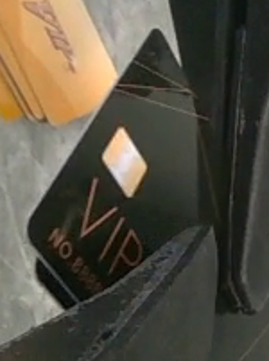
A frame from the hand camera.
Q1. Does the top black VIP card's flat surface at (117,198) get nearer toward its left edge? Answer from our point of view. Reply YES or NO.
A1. YES

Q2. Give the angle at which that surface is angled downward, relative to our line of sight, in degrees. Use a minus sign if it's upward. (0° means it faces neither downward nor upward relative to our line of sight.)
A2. -2

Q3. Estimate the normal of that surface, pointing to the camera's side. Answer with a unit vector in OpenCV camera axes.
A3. (0.82, -0.03, -0.57)

